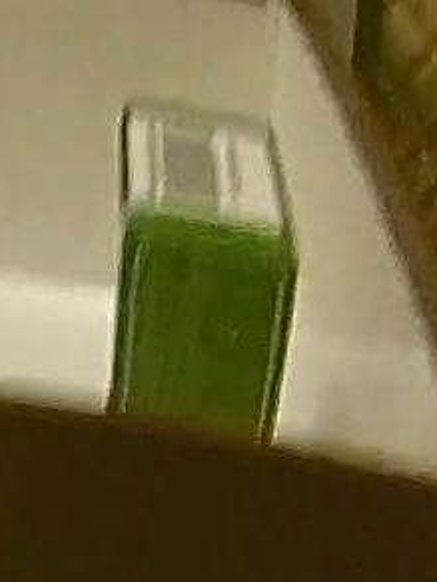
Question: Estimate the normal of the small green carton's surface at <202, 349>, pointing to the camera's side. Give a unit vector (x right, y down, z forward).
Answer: (0.05, 0.42, -0.91)

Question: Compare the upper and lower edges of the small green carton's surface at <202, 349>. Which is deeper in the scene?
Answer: lower

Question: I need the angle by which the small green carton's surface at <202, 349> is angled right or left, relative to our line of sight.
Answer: right by 2°

